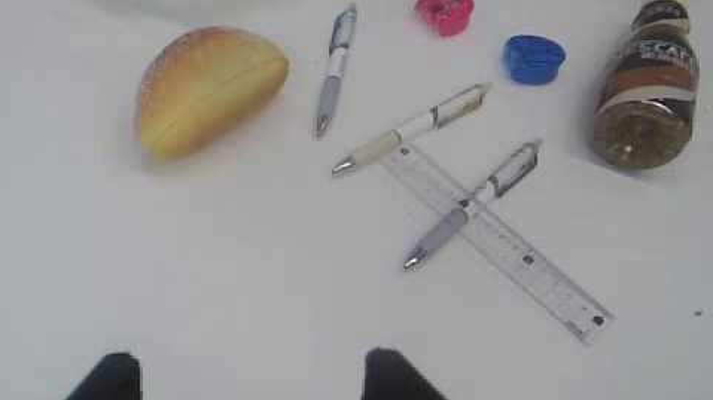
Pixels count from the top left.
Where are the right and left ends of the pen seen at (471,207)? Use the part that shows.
(543,144) and (403,266)
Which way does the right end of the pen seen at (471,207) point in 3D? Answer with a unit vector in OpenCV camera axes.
x=0.65, y=-0.51, z=0.57
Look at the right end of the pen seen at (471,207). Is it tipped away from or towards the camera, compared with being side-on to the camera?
away from the camera
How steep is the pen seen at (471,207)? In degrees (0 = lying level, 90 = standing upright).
0 degrees
